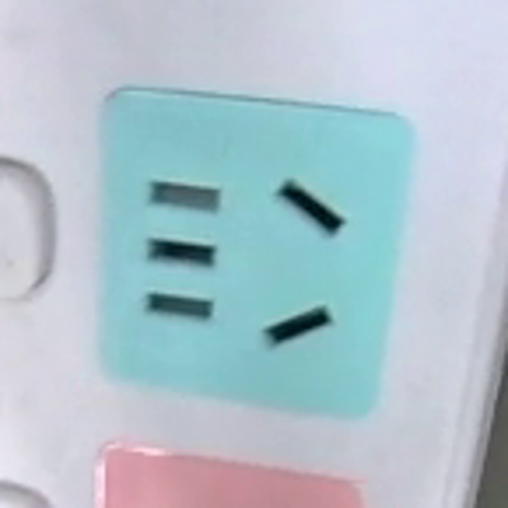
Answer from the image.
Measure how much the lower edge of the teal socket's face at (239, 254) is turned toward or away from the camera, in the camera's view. 19 degrees away from the camera
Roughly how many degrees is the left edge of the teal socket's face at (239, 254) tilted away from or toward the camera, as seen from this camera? 14 degrees away from the camera
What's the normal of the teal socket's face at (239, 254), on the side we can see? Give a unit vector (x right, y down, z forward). x=-0.22, y=0.31, z=-0.92
